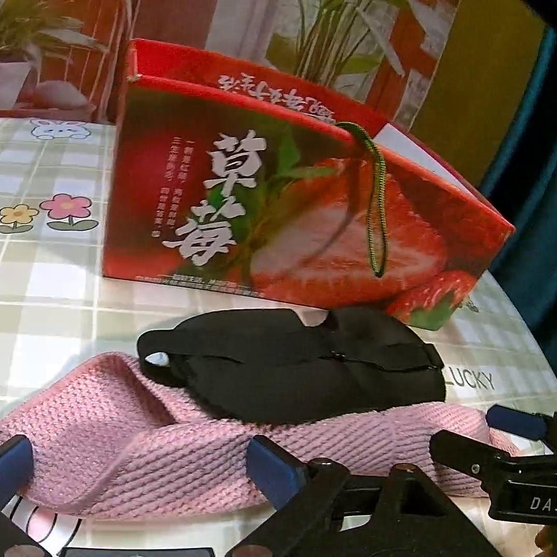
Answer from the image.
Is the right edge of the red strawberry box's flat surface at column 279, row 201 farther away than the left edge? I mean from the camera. Yes
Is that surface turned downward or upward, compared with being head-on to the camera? Down
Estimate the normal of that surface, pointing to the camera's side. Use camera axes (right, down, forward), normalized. (0.24, 0.66, -0.72)
